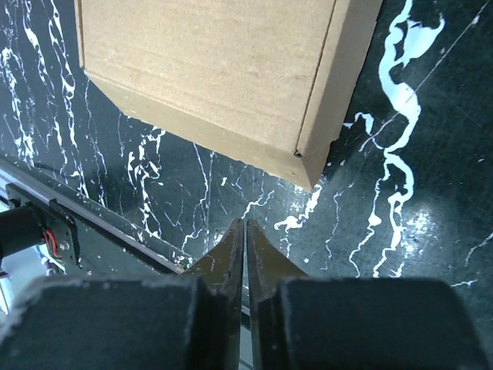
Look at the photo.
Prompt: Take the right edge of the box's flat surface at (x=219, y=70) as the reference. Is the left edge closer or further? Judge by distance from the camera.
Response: Further

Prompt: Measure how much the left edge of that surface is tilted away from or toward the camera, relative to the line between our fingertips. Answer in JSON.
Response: {"direction": "away", "degrees": 33}

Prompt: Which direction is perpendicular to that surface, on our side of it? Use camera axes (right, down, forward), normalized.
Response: [-0.56, 0.28, -0.78]

